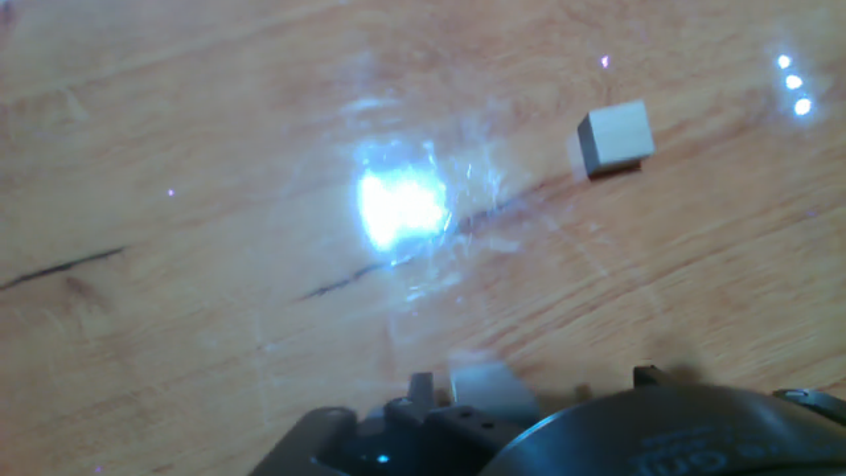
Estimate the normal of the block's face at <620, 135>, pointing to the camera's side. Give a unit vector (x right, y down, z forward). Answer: (-0.05, -0.06, -1.00)
